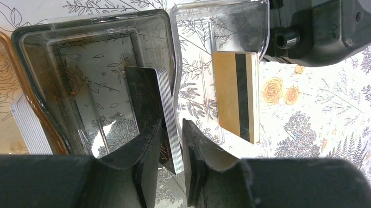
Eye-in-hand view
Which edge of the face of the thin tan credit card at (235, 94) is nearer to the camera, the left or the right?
the right edge
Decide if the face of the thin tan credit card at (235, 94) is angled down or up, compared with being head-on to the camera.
down
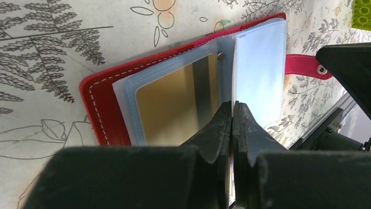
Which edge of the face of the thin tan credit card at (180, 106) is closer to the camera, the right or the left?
the left edge
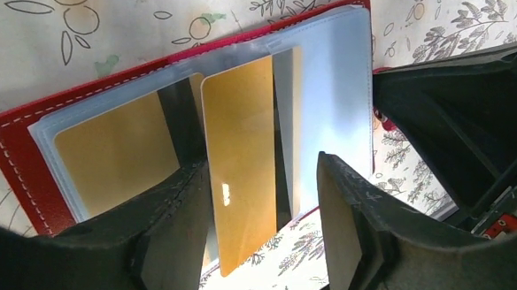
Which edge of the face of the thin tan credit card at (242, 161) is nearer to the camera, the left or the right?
the left edge
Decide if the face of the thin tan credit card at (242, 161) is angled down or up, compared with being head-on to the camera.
down
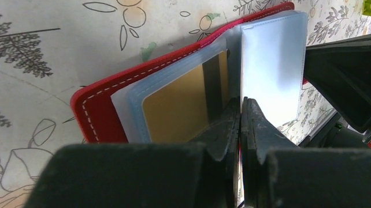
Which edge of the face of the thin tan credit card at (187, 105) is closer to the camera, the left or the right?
the left edge
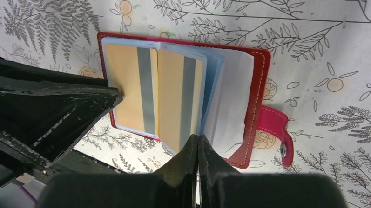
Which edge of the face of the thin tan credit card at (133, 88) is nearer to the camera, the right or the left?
the right edge
